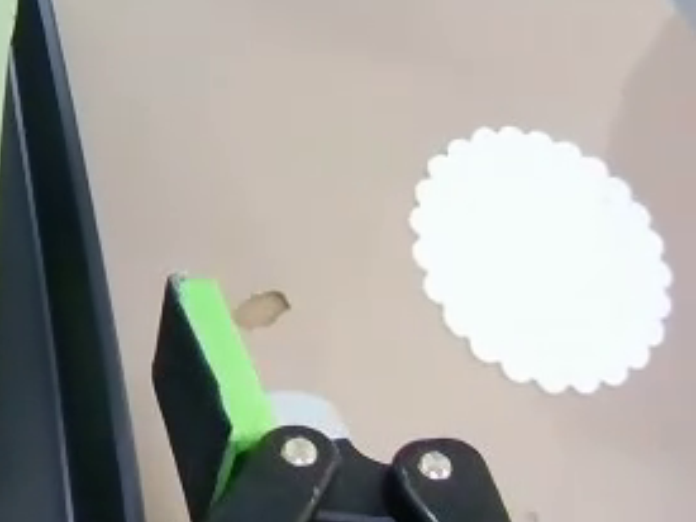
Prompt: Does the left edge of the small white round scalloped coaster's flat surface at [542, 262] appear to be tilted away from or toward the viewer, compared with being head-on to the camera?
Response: Toward

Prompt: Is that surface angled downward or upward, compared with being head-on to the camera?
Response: Up

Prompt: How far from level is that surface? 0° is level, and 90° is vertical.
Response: 0°

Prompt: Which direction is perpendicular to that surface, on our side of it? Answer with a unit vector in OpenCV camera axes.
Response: (0.29, -0.54, -0.79)

